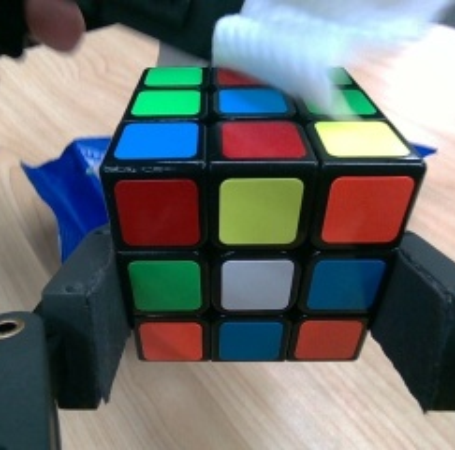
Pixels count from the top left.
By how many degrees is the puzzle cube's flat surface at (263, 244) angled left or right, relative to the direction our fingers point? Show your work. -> Normal (right, down, forward): x=0.02, y=0.53, z=-0.85
Fingers: x=-0.03, y=-0.31, z=0.95
Result: 0°
